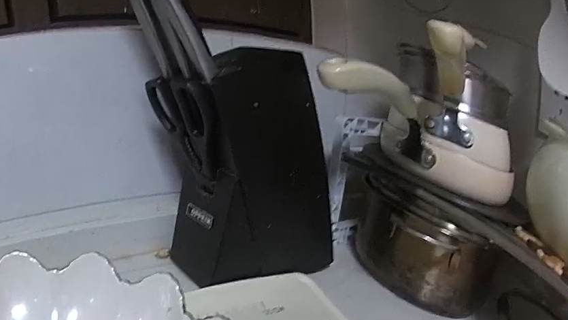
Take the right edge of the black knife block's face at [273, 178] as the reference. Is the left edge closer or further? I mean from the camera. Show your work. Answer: Normal (right, down, forward): [0.63, 0.26, -0.73]
Result: Closer
